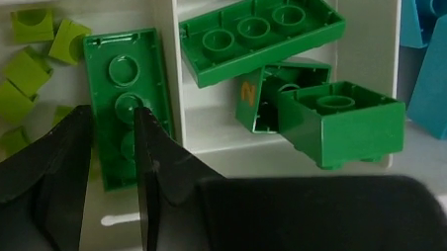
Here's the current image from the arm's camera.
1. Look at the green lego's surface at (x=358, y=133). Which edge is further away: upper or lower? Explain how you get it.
Normal (right, down, forward): (0.31, 0.30, -0.90)
Result: the lower edge
